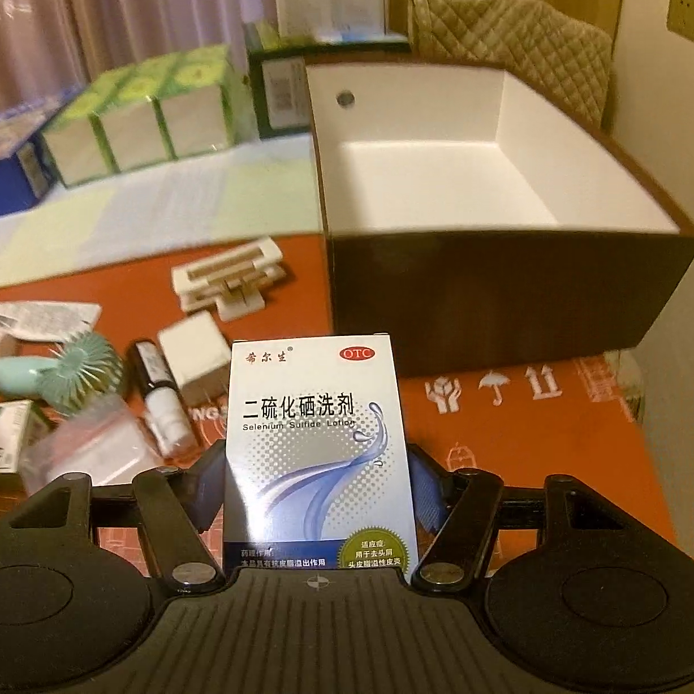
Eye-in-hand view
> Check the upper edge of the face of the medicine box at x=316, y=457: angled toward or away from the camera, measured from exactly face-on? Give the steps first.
Normal (right, down, forward): x=0.02, y=-0.55, z=-0.84
Result: Away from the camera.
